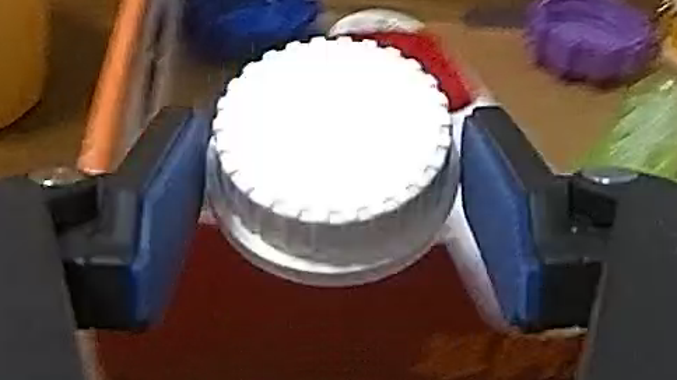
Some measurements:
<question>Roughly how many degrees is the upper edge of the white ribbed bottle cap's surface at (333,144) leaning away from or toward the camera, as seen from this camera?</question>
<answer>42 degrees away</answer>
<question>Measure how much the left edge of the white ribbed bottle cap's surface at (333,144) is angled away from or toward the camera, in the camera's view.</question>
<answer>1 degree away</answer>
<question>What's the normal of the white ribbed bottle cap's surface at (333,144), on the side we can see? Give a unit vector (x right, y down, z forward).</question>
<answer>(-0.02, -0.63, -0.78)</answer>
